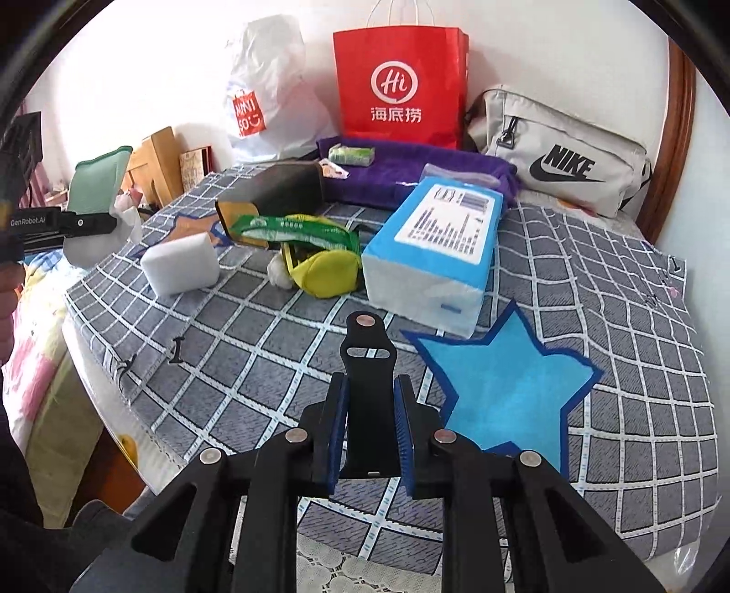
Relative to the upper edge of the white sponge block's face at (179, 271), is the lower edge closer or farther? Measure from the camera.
farther
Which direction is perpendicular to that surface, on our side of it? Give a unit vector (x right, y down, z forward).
(0.28, 0.69, -0.67)
